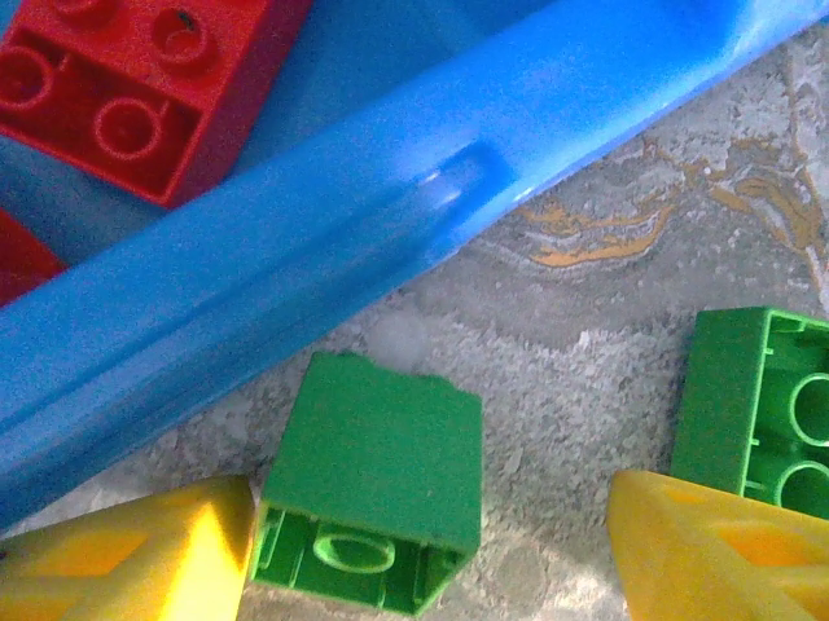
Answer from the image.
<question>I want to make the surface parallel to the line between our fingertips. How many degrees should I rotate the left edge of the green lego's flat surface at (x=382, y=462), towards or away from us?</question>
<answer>turn it away from us by 18 deg</answer>
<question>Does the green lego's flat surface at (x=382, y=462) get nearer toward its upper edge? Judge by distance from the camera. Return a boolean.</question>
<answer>false</answer>
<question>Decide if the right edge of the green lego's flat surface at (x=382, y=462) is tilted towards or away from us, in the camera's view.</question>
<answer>away</answer>
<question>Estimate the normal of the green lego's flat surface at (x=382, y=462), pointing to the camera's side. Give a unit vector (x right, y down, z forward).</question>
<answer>[0.29, -0.70, -0.65]</answer>
